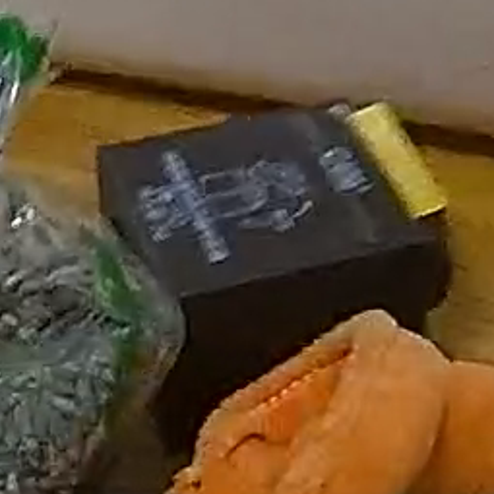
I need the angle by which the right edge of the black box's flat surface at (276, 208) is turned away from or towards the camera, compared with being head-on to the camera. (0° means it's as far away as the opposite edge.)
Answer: Away by 3°.
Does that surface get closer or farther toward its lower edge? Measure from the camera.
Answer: Closer.
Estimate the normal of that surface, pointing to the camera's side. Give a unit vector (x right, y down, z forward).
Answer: x=0.03, y=-0.71, z=-0.70
